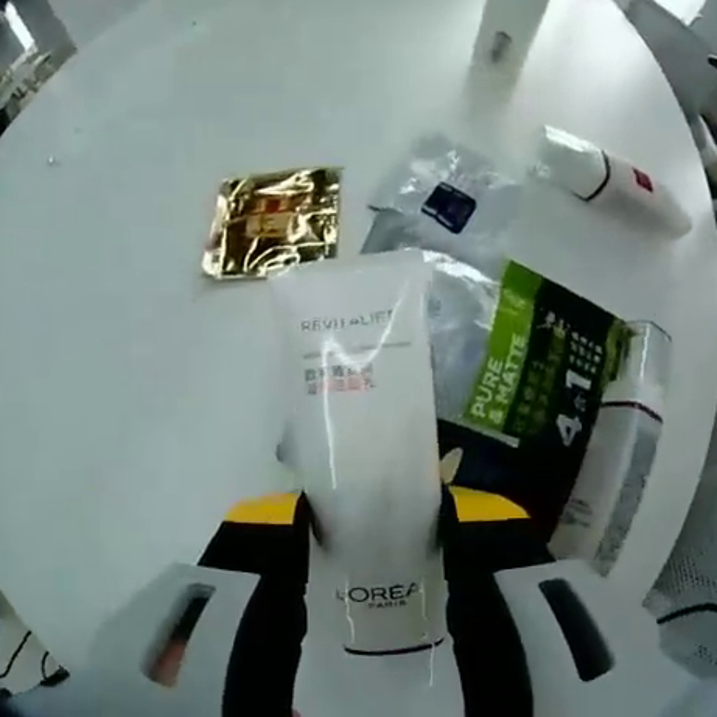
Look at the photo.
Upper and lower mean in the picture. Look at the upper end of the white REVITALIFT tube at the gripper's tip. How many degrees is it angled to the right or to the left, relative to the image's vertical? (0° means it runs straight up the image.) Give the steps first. Ends: upper <354, 254>; lower <391, 653>
Result: 5° to the left
